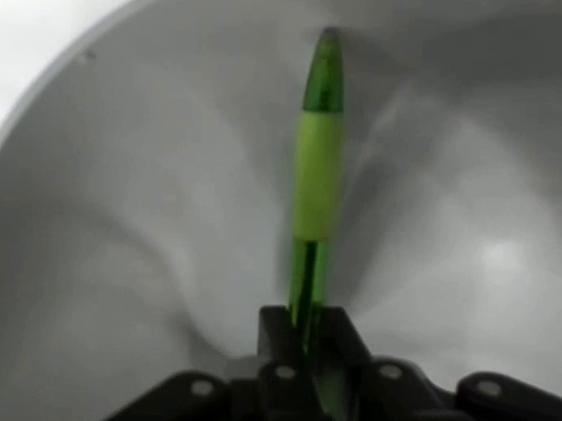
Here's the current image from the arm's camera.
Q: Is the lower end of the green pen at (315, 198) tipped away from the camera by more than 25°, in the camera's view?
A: nope
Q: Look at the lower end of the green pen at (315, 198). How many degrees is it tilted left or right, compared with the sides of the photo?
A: 5° left
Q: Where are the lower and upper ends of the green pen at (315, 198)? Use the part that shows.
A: (301, 352) and (329, 31)
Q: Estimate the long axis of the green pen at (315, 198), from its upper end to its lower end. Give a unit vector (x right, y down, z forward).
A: [-0.06, 0.97, 0.24]
